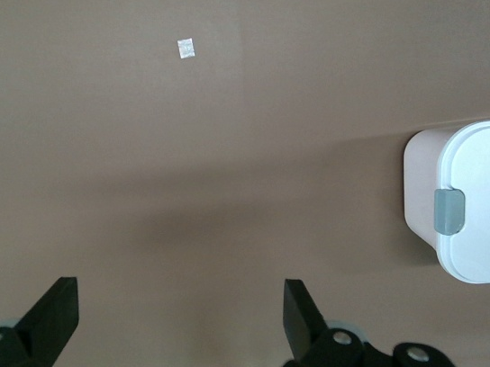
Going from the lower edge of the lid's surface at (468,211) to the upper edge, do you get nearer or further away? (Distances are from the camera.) Nearer
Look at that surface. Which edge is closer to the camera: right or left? Left
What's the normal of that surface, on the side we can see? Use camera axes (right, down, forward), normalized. (0.14, 0.25, -0.96)
